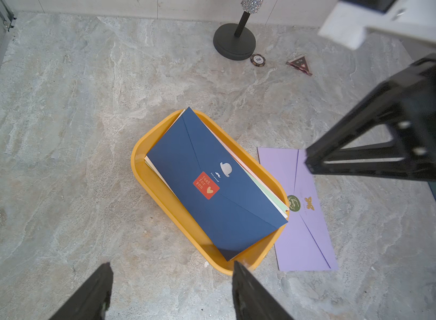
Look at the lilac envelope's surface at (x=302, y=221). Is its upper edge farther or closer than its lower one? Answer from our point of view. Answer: Farther.
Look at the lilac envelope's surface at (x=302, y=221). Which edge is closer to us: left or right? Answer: Left.
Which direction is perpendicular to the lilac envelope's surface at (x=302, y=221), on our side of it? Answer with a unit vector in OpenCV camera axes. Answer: x=0.32, y=-0.36, z=-0.88
